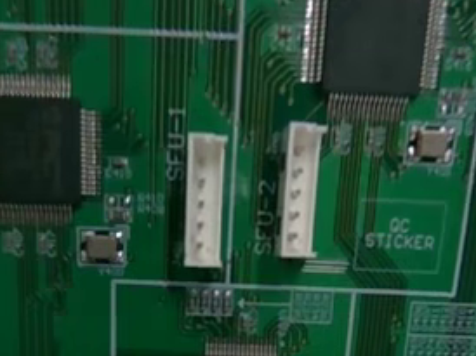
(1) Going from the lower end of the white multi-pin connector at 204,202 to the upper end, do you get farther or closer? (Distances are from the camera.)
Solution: Farther
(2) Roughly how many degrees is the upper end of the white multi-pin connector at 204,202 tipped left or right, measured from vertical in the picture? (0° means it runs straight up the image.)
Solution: Right by 3 degrees
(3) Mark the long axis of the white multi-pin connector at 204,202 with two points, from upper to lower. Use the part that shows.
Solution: 208,133 and 201,267
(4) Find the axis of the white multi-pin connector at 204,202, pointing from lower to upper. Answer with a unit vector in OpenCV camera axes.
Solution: x=0.05, y=-0.97, z=0.23
